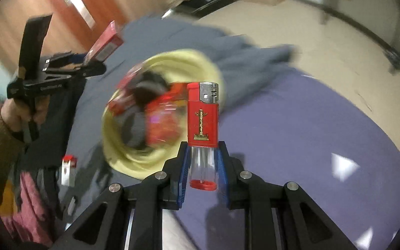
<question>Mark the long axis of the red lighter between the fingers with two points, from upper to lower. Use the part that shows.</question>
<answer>(x=202, y=82) and (x=203, y=190)</answer>
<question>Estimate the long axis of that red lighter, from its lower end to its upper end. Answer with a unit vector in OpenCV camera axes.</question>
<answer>[-0.01, -1.00, 0.06]</answer>
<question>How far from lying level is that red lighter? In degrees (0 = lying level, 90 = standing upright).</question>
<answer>18 degrees</answer>
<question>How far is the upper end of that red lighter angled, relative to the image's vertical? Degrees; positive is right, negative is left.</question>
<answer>-1</answer>
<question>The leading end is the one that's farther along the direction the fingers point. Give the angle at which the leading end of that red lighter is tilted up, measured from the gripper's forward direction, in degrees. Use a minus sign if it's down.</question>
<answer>65</answer>
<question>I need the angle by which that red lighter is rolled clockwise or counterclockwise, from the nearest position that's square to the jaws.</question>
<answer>1 degree counterclockwise</answer>
